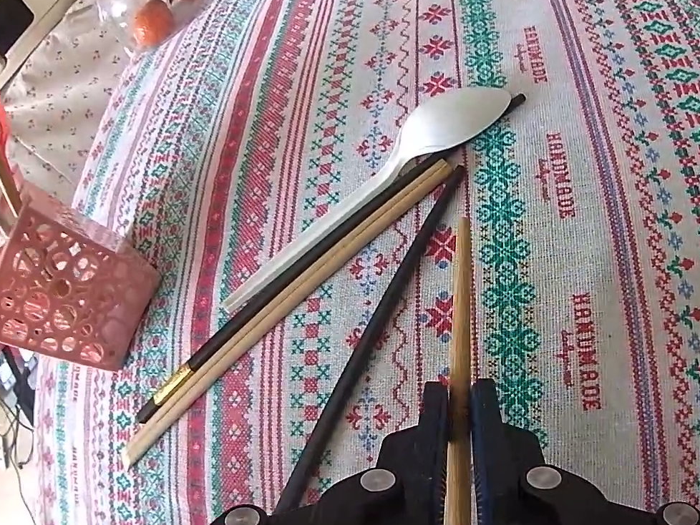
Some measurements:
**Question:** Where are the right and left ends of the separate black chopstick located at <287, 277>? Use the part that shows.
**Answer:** <453, 146> and <136, 421>

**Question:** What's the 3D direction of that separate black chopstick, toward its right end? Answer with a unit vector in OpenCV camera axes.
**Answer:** (0.77, -0.62, -0.15)

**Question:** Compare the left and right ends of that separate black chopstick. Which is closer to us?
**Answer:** the right end

